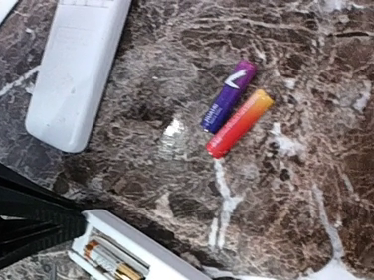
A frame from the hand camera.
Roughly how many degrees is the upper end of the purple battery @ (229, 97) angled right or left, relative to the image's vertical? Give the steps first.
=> Ends: upper (249, 61); lower (208, 131)
Result: right by 31°
